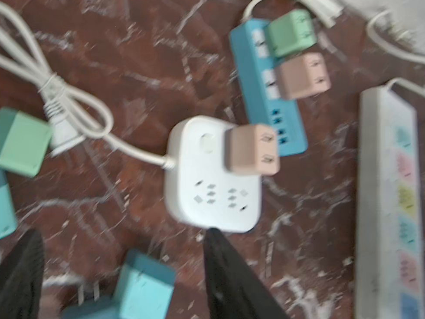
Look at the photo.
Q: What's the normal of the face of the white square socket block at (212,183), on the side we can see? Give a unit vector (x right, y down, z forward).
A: (0.61, -0.08, -0.79)
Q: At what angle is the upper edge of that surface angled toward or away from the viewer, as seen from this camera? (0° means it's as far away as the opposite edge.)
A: away from the viewer by 2 degrees
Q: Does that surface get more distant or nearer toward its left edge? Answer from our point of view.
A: nearer
